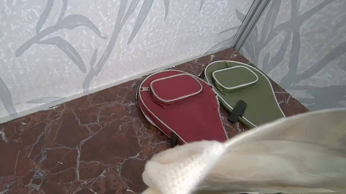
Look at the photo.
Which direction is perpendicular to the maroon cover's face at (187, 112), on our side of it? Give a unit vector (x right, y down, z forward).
(0.19, -0.66, -0.73)

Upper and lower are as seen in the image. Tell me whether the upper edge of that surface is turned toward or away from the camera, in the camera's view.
Away from the camera

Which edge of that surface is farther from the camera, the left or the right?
The right edge

